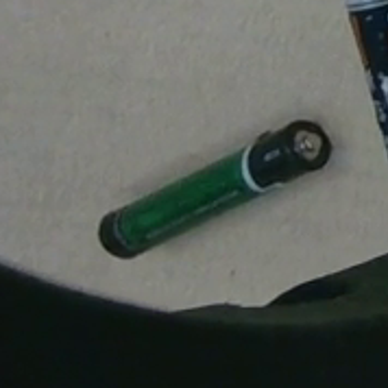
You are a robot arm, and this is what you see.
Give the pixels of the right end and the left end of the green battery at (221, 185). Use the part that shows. (325, 134) and (102, 244)
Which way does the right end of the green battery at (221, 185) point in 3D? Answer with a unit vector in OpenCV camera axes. (0.65, -0.35, -0.67)
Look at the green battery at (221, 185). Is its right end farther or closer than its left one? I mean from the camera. closer
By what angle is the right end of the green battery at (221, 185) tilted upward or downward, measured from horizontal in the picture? upward by 26°
